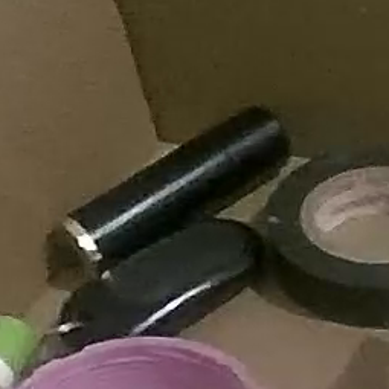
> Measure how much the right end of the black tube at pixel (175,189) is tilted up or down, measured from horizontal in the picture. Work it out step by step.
Ends: right (284,125); left (66,255)
Result: 31 deg up
